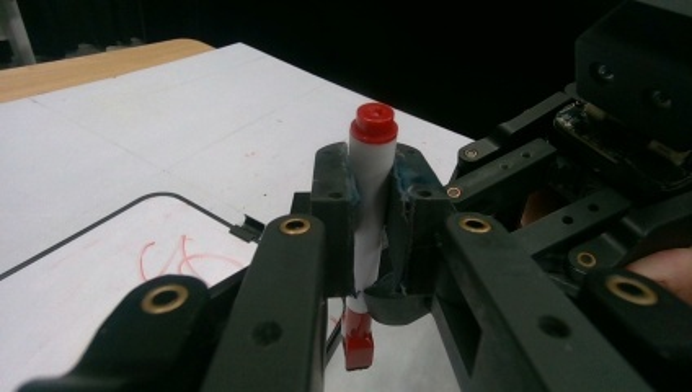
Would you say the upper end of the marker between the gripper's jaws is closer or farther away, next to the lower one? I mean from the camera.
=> Closer
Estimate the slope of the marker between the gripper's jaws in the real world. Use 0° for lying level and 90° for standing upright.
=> 76 degrees
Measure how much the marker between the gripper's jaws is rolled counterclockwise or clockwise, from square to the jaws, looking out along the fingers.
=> CW by 4 degrees
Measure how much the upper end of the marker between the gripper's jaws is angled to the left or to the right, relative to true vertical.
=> Left by 12 degrees
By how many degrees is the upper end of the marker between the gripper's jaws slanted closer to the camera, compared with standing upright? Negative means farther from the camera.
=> -8
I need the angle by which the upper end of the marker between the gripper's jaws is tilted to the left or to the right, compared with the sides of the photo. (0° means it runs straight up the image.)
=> Right by 6 degrees
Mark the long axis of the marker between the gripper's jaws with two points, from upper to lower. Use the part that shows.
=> <381, 103> and <351, 370>
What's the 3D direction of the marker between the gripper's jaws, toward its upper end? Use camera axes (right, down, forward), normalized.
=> x=0.07, y=-0.89, z=-0.46
